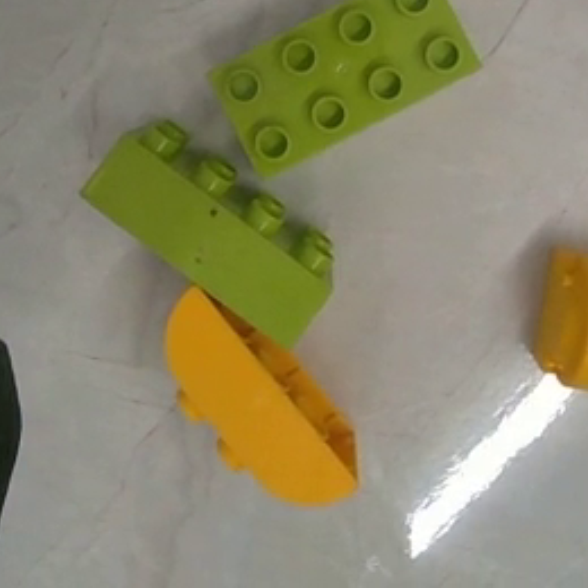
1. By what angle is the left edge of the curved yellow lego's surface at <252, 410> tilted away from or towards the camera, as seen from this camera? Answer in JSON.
{"direction": "away", "degrees": 5}
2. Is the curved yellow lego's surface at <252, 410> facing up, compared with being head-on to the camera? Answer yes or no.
no
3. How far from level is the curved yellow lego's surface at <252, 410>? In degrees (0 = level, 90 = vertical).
0 degrees
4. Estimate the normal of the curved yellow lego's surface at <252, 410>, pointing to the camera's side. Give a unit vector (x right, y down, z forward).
[-0.04, 0.27, -0.96]
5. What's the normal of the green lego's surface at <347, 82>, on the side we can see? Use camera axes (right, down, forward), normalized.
[-0.05, 0.26, -0.97]
